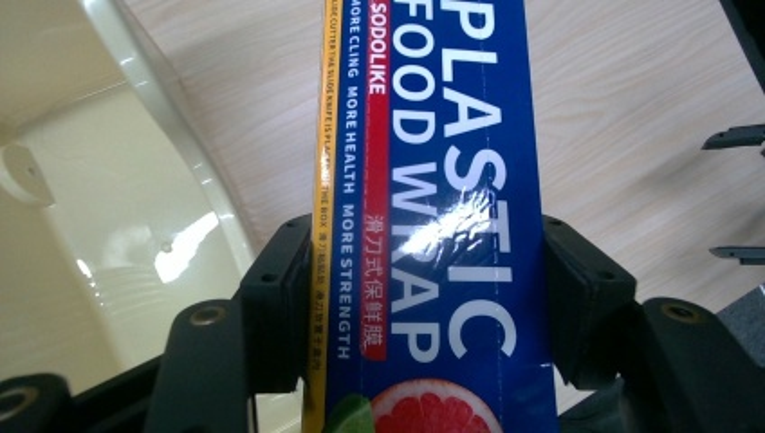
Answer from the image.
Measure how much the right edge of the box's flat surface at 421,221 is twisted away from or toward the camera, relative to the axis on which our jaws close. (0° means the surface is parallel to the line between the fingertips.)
4 degrees away from the camera
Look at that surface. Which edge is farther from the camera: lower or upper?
the upper edge
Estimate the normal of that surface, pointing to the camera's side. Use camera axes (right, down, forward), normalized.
x=0.06, y=-0.24, z=-0.97
